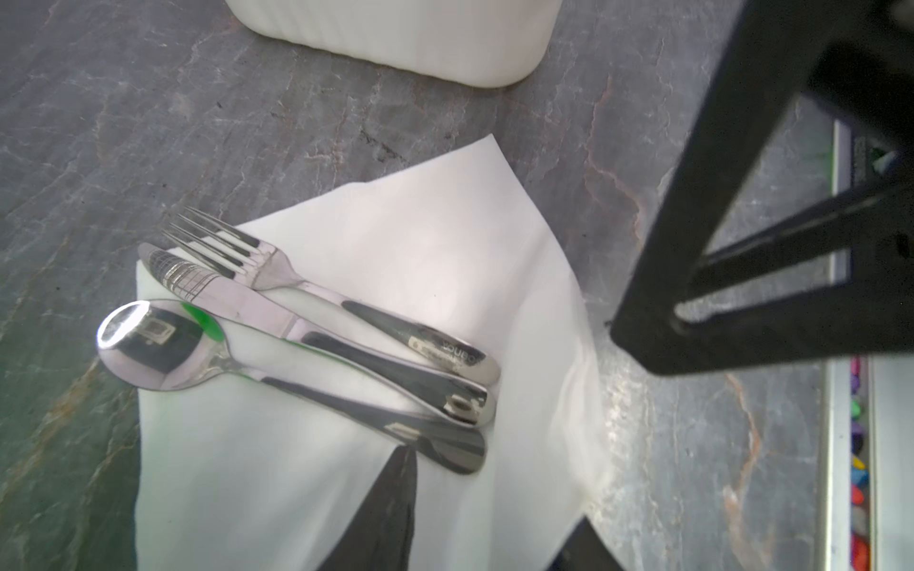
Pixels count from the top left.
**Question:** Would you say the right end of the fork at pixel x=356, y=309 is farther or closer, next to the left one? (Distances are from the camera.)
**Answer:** closer

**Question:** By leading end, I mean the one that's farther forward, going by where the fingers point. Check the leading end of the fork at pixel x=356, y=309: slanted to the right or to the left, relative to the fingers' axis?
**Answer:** left

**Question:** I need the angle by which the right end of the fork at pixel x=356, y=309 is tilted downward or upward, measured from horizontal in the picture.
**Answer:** down by 25 deg

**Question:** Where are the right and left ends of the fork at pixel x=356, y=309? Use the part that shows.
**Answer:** x=500, y=374 and x=168, y=223

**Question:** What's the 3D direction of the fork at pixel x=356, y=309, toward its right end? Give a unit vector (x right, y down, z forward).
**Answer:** (0.92, 0.36, -0.15)

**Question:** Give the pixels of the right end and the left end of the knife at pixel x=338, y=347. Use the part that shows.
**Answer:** x=493, y=415 and x=131, y=256

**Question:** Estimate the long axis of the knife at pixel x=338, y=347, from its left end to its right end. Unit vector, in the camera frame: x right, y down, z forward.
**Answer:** (0.93, 0.34, -0.14)

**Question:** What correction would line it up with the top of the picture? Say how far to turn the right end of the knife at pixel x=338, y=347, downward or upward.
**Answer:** turn it up by 24 deg

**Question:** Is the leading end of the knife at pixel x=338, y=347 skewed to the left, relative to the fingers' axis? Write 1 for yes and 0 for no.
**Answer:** 1

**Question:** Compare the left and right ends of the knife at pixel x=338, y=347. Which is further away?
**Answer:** left

